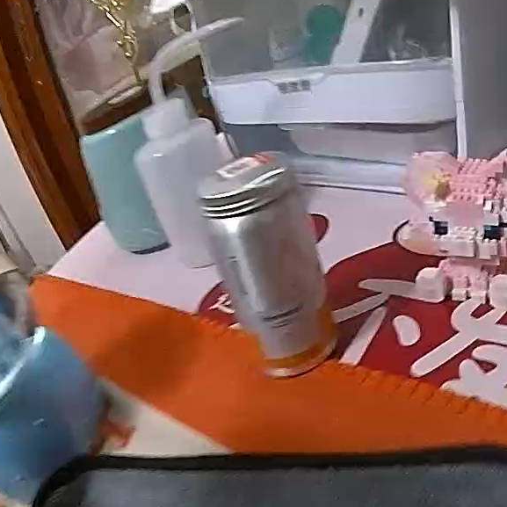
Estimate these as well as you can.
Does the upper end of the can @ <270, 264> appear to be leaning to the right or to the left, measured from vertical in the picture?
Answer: to the left
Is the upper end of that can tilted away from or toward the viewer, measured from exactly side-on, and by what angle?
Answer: 26 degrees toward the viewer
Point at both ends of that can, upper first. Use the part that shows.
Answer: <234, 159> and <312, 368>
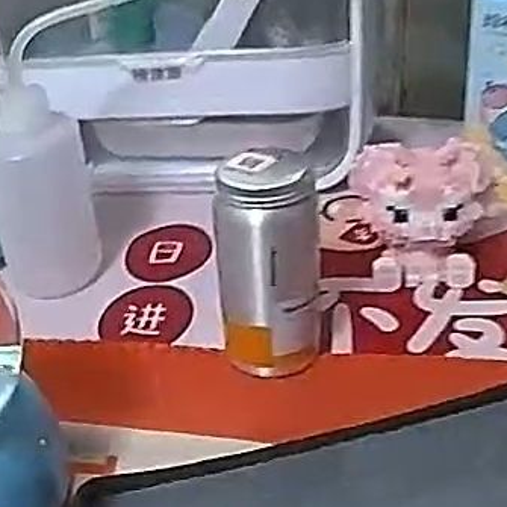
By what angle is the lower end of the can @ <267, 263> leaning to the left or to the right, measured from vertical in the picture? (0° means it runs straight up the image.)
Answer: 4 degrees to the right
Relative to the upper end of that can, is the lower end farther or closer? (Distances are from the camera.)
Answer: farther
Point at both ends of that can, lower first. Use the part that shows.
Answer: <276, 375> and <260, 151>
